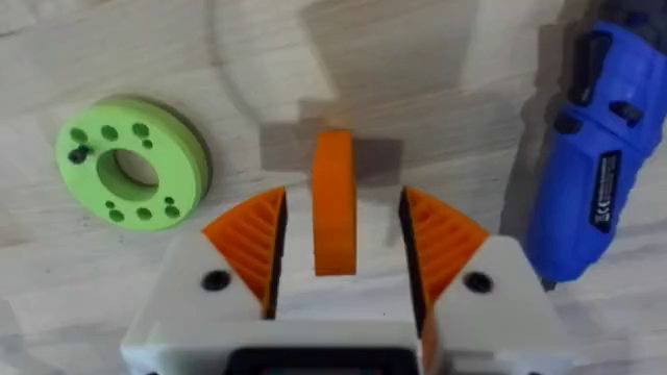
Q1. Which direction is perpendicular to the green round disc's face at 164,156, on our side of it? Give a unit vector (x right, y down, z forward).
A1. (-0.05, 0.50, -0.86)

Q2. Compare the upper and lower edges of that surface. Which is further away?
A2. The lower edge

